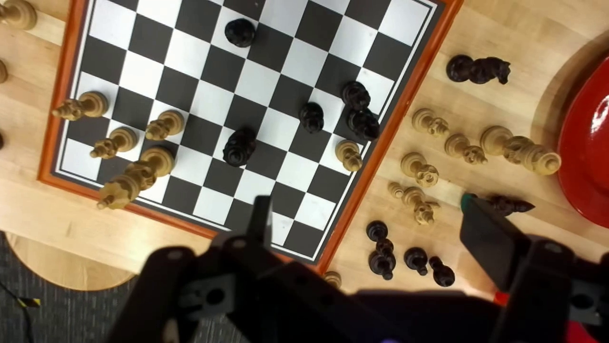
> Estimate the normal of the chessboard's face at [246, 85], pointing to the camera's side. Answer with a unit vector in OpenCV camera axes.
(0.01, 0.32, -0.95)
